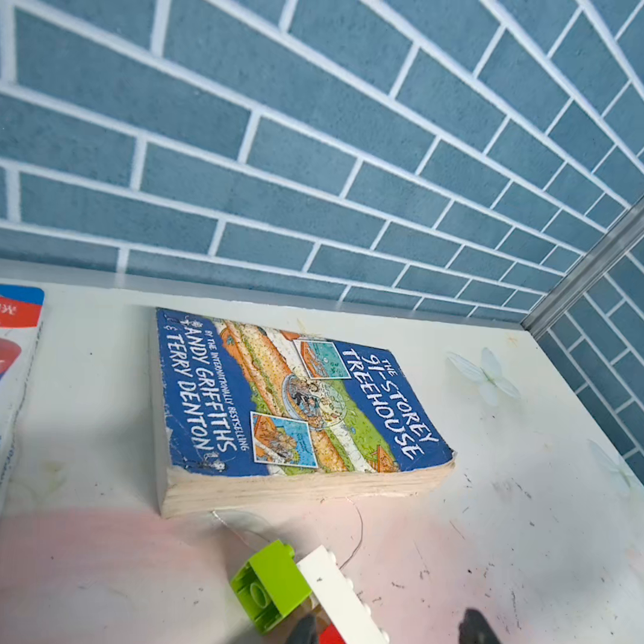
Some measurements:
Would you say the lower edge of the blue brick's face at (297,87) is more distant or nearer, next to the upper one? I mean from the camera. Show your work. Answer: Normal (right, down, forward): [0.35, 0.73, -0.59]
Result: more distant
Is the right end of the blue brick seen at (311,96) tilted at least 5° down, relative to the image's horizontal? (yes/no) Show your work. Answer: Ends: right (425,156); left (167,22)
Result: yes
